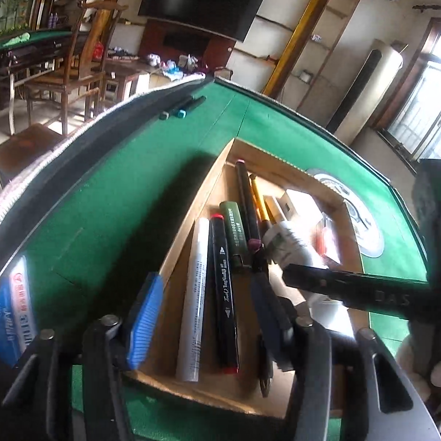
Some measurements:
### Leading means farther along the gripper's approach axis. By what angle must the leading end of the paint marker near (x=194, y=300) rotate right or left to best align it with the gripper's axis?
Turn it left by 4°.

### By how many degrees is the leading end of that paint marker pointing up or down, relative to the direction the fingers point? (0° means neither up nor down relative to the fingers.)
Up by 29°.

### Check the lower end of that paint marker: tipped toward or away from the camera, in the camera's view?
Toward the camera.

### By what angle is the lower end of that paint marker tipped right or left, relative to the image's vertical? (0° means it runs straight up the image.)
Left by 5°.

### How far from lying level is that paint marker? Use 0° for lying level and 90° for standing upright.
3°.

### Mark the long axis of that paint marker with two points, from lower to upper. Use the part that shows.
(x=187, y=381) and (x=202, y=217)

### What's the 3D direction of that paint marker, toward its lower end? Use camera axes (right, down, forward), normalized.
x=-0.01, y=0.70, z=-0.71

